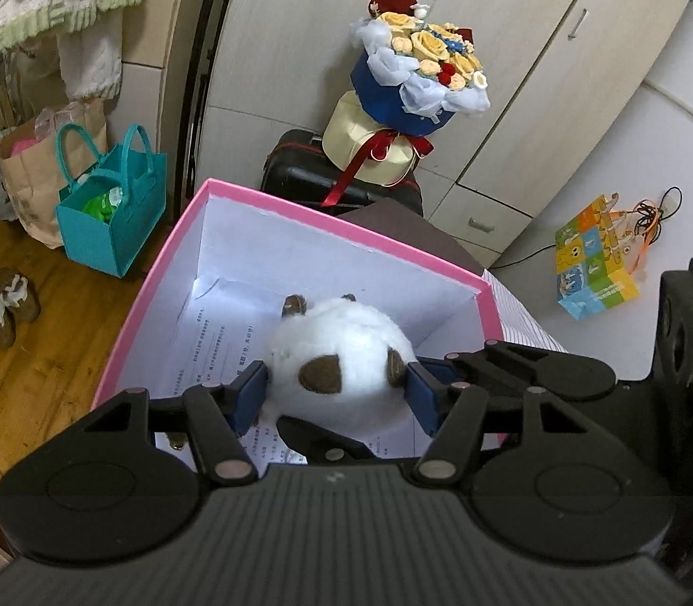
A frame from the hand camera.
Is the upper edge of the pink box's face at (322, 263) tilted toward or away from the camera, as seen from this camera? Toward.
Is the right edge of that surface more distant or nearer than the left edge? Nearer.
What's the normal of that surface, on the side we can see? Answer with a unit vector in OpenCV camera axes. x=-0.09, y=0.78, z=-0.62
